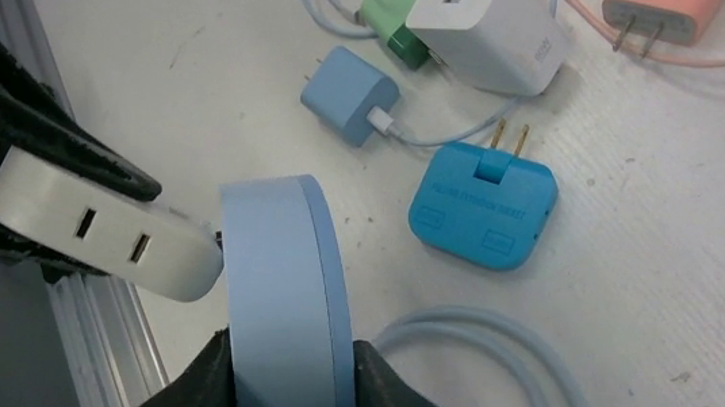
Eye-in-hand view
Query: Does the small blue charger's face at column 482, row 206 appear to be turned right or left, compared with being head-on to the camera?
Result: Left
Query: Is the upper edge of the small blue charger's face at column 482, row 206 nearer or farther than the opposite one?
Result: Farther
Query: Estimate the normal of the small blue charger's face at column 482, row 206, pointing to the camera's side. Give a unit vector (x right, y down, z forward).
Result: (-0.43, -0.27, -0.86)
